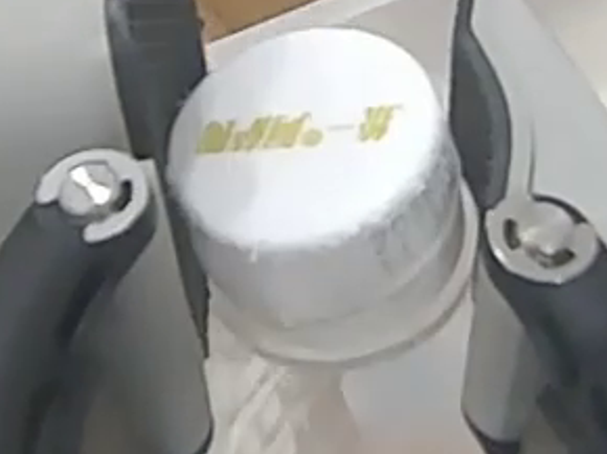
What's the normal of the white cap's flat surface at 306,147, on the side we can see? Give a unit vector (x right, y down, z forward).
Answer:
(-0.16, -0.50, -0.85)
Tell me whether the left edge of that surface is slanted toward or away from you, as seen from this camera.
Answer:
away
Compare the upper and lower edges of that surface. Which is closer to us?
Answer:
lower
